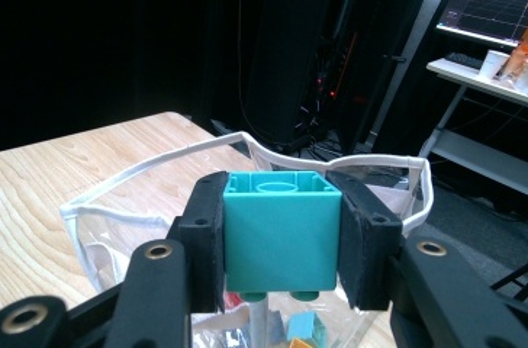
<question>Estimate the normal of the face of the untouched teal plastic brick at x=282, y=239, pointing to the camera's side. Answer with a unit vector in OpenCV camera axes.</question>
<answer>x=0.04, y=0.19, z=-0.98</answer>
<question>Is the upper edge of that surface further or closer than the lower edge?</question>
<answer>Closer.</answer>
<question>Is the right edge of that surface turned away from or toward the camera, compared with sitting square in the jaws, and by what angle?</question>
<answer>0 degrees.</answer>
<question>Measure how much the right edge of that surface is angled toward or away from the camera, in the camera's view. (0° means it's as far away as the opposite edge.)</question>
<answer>Away by 6 degrees.</answer>
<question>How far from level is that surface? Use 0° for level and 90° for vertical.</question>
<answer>67 degrees.</answer>
